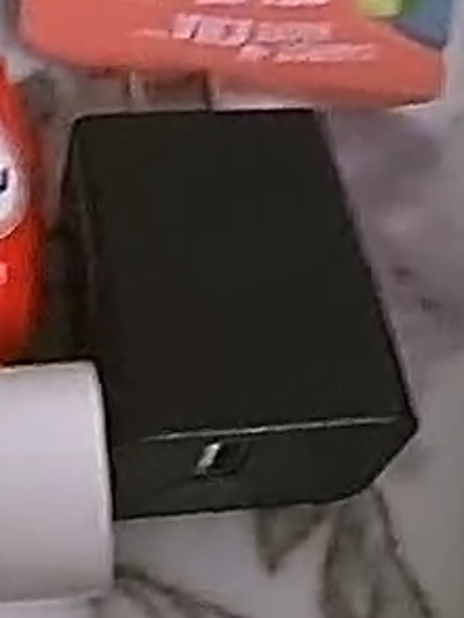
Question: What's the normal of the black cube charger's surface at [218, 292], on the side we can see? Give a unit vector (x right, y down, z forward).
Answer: [0.21, -0.49, -0.85]

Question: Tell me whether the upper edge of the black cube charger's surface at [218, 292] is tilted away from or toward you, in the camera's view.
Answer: Away

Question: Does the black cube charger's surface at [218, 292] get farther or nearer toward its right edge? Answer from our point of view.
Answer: Farther

